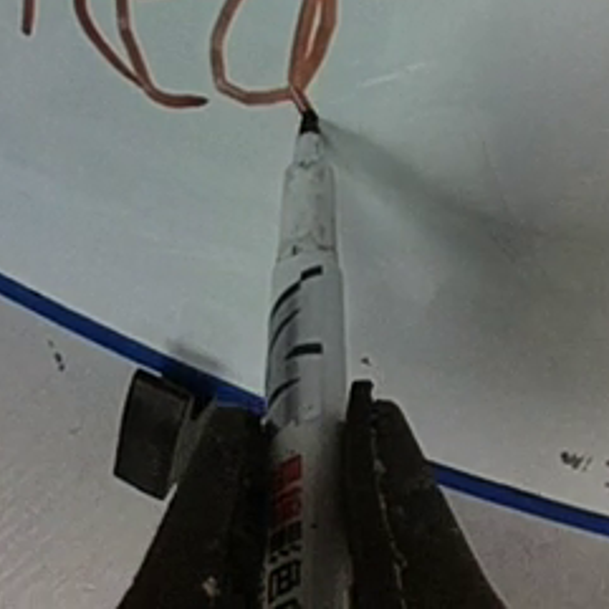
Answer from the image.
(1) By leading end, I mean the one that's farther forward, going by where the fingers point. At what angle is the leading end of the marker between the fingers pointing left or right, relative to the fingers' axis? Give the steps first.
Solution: Ends: upper (310,109); lower (305,608)
Axis, lower to upper (right, down, forward): [0.01, -0.69, 0.72]
Fingers: [-0.01, -0.72, 0.70]
Result: Right by 1°
